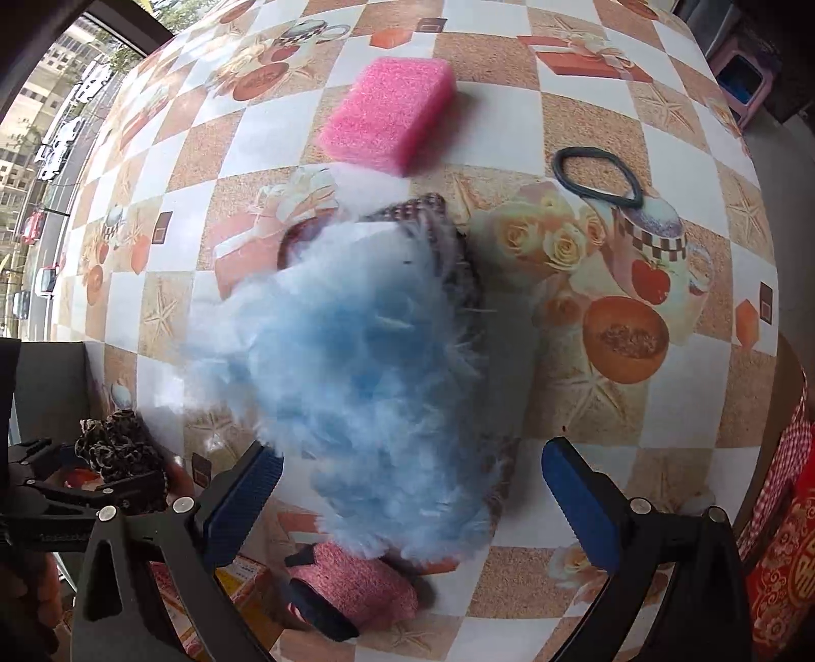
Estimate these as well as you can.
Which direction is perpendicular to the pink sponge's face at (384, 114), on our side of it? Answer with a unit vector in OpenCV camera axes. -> [-0.24, -0.01, -0.97]
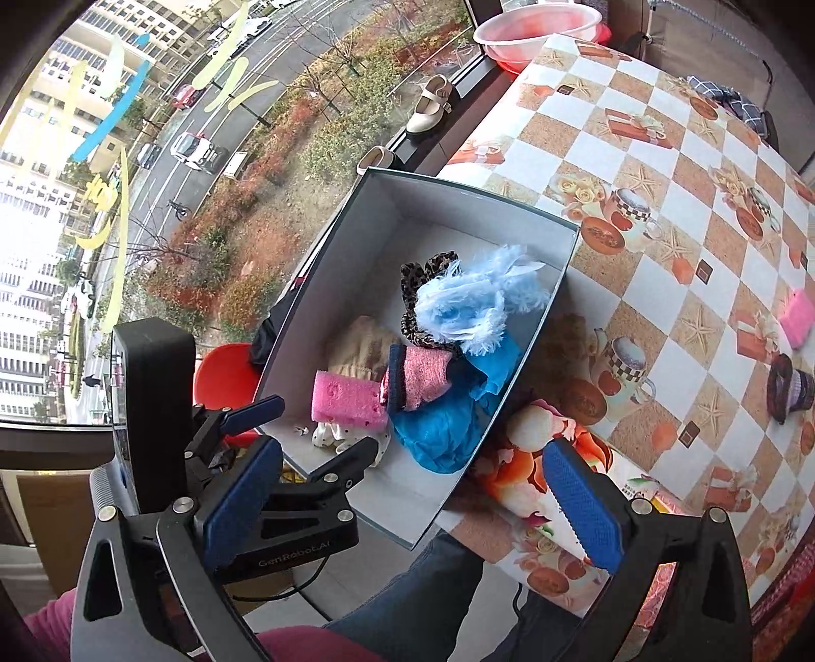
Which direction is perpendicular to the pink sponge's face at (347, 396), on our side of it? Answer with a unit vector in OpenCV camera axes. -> [0.33, -0.64, -0.70]
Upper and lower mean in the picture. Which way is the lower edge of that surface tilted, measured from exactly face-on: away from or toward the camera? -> toward the camera
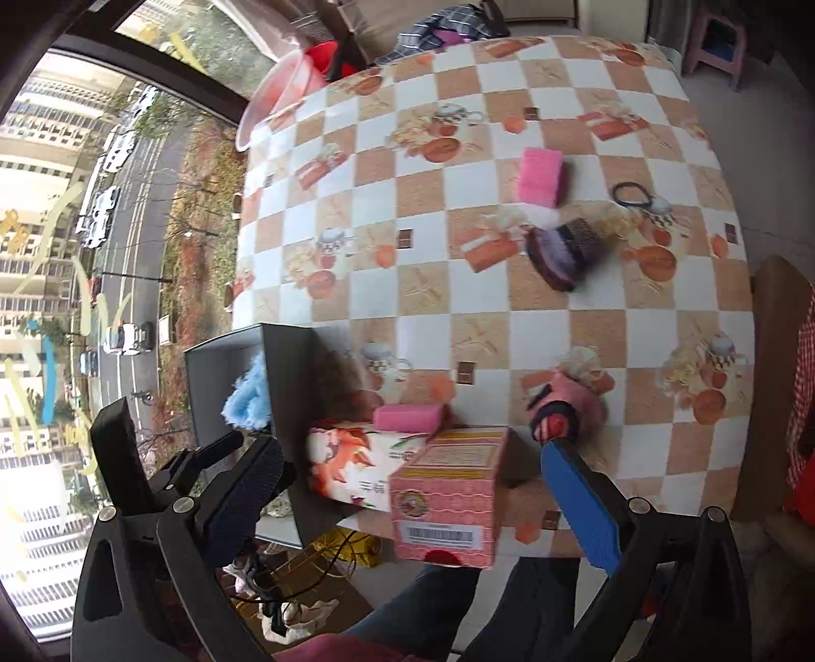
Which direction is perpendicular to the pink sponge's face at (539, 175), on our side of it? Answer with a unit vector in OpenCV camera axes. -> [-0.47, 0.00, -0.88]
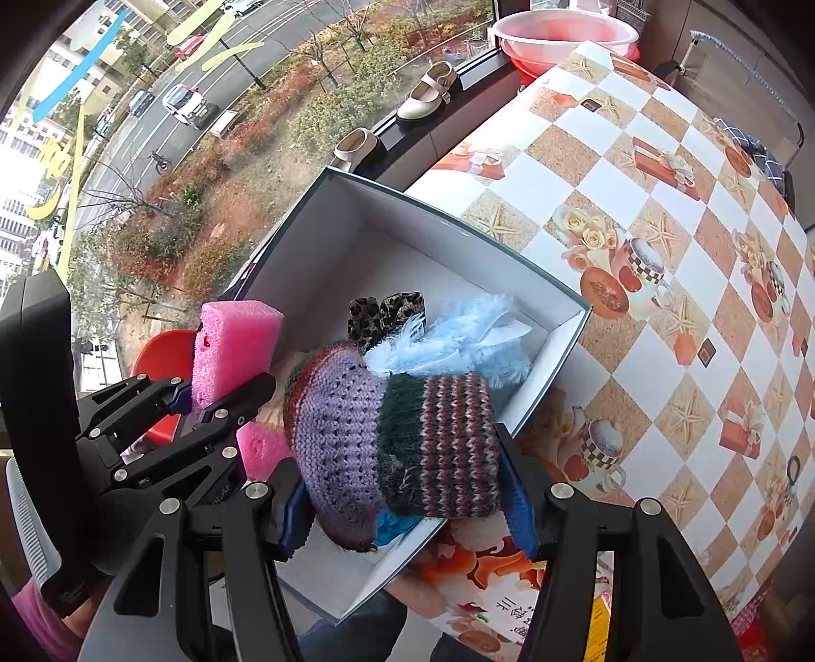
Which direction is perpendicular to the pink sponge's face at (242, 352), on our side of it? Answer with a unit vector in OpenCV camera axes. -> [0.84, 0.34, -0.41]
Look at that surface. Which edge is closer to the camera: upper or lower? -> the upper edge
